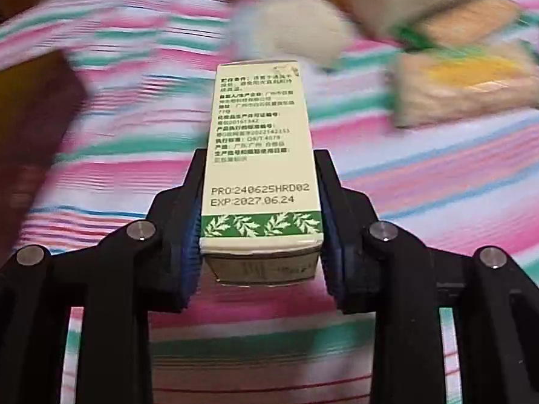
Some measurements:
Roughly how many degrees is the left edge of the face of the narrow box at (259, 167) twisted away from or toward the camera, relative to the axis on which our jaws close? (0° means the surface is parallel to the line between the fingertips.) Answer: Away by 6 degrees
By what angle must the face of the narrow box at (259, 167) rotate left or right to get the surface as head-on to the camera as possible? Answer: Turn it right by 7 degrees
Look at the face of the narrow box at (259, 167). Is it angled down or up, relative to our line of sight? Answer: Up
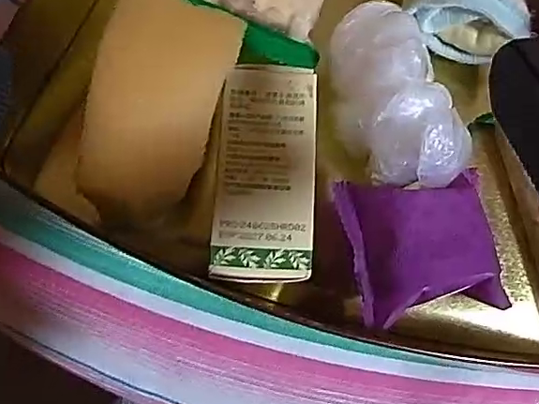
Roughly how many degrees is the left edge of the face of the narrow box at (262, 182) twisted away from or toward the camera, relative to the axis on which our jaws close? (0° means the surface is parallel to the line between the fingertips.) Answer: Toward by 4 degrees
